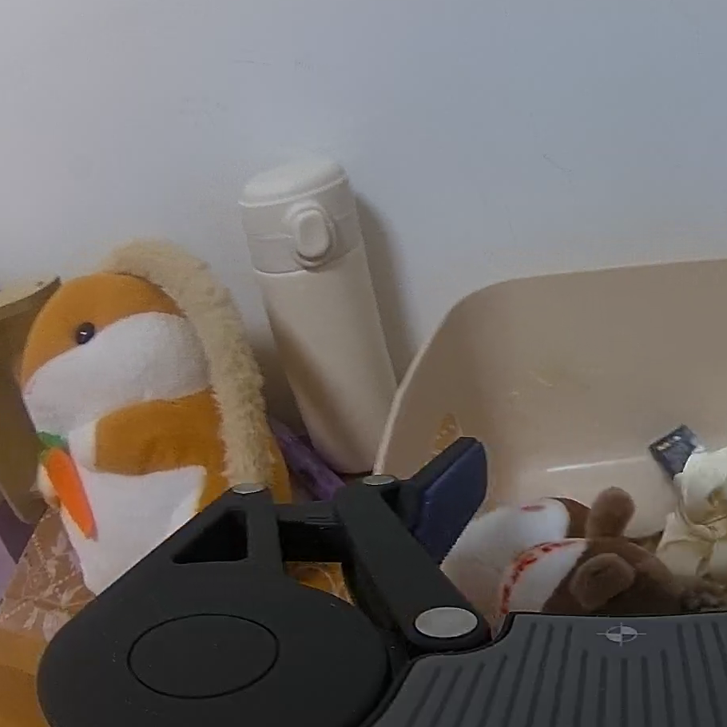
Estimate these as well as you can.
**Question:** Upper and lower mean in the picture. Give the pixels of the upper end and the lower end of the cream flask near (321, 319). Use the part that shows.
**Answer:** (292, 163) and (363, 472)

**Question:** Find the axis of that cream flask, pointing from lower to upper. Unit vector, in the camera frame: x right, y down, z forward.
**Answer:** [-0.20, -0.85, -0.49]

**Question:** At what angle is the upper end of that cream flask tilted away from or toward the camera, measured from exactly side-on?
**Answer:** toward the camera by 26 degrees

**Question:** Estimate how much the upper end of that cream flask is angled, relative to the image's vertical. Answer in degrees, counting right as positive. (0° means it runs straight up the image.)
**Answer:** -13

